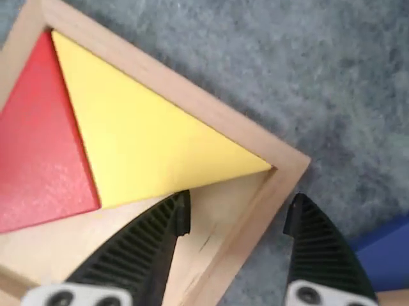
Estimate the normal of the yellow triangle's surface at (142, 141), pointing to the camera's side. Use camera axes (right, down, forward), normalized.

x=0.01, y=0.19, z=-0.98

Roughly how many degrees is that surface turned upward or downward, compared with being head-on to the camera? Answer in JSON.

{"direction": "down", "degrees": 9}

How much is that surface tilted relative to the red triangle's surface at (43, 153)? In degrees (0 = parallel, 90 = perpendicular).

2 deg

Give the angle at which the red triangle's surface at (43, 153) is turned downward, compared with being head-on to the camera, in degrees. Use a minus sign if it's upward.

11

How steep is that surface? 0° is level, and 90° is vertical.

3 deg

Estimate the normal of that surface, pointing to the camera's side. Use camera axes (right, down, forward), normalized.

x=-0.01, y=0.16, z=-0.99

